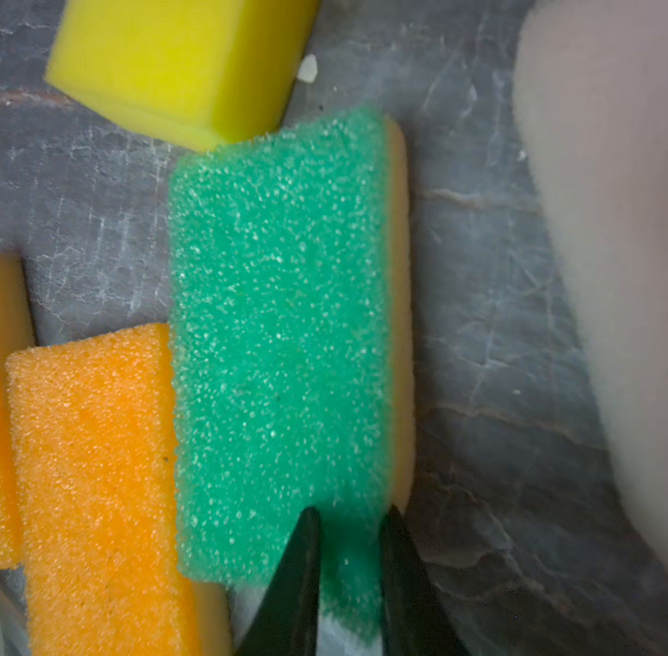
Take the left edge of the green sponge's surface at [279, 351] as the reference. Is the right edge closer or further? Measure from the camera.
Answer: Closer
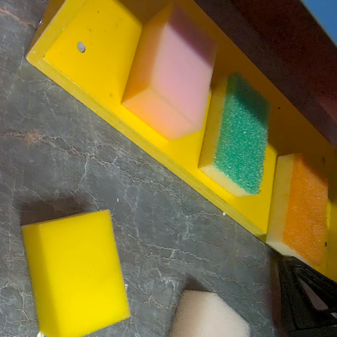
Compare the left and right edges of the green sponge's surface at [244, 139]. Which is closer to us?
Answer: Left
